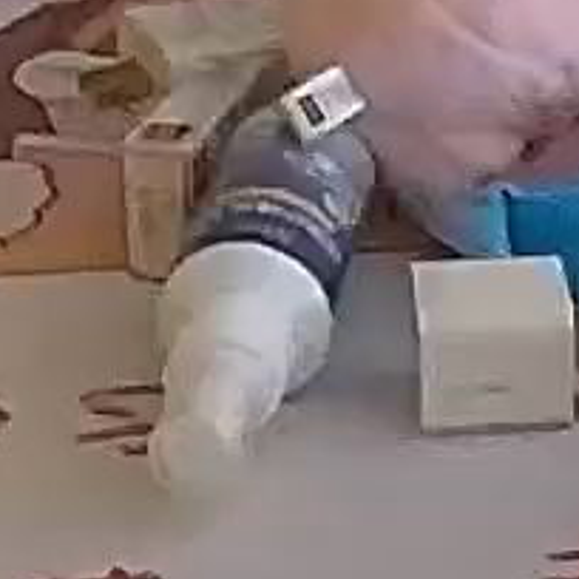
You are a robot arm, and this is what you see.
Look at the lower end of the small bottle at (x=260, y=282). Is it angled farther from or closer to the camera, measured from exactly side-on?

closer to the camera

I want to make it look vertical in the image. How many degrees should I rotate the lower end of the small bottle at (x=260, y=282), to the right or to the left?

turn it to the right by 18°

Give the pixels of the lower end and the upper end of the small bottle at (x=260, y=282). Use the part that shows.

(x=192, y=497) and (x=331, y=69)

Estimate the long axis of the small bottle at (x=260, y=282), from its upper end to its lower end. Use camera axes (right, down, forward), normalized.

[-0.18, 0.60, -0.78]

